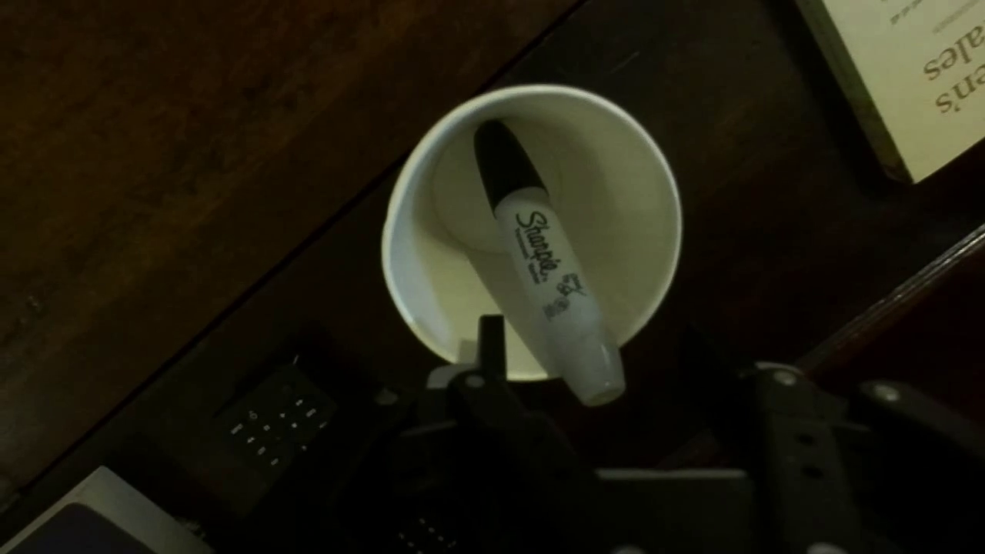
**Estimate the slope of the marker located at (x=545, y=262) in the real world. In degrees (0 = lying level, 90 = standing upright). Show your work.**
Ends: upper (x=486, y=122); lower (x=604, y=403)
Axis, lower to upper (right, down, forward): [-0.25, -0.75, 0.61]
Up: [0.08, 0.29, -0.95]
Result: 55 degrees.

